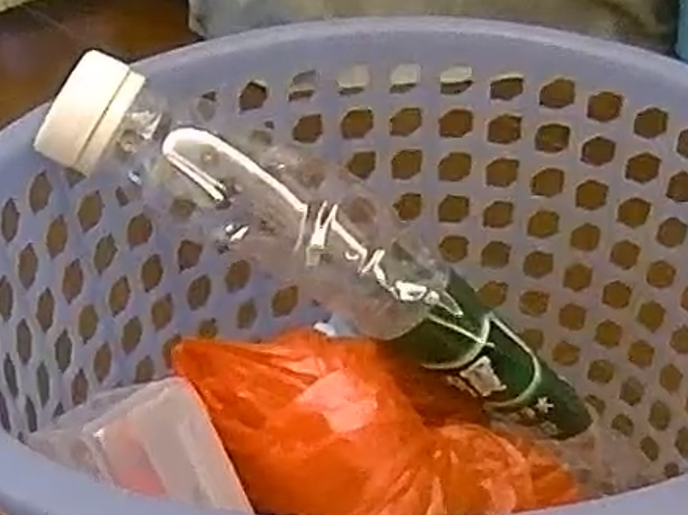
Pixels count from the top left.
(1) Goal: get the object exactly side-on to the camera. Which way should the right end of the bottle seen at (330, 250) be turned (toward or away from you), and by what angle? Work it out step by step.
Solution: Ends: right (590, 431); left (62, 85)
Axis, left to right (right, down, forward): (0.82, 0.56, 0.06)
Result: Turn it 3° toward me
